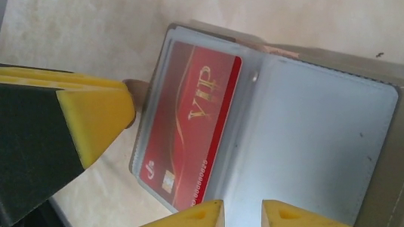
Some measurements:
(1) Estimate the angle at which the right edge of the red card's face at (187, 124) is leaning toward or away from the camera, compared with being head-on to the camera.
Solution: 48° toward
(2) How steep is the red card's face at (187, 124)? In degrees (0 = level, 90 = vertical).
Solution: 2°
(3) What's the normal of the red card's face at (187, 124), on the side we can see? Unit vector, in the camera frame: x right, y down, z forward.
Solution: (-0.71, -0.04, -0.70)
